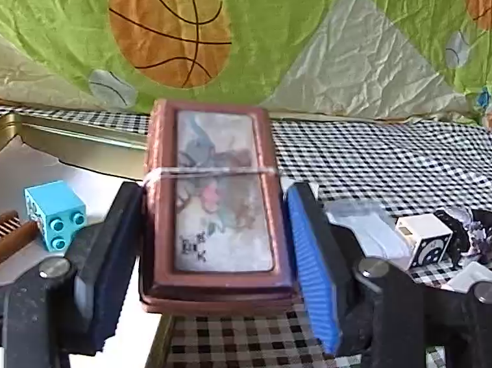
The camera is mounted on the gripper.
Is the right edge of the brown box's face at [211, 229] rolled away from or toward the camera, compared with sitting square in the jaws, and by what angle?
6° away
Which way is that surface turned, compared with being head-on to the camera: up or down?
up
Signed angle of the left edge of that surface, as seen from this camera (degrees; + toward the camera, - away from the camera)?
7
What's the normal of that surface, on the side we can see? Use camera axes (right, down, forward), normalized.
[0.18, -0.49, -0.85]
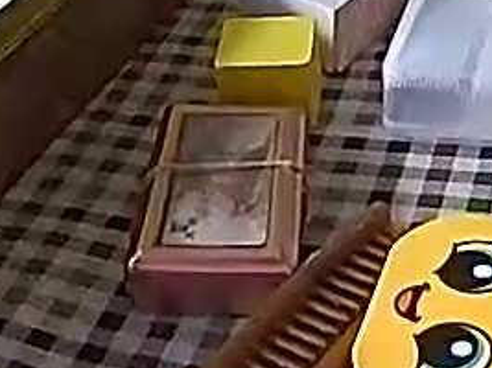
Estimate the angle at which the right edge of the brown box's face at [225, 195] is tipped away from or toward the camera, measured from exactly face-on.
6° toward
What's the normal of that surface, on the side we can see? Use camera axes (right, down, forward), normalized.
[-0.06, -0.78, -0.62]
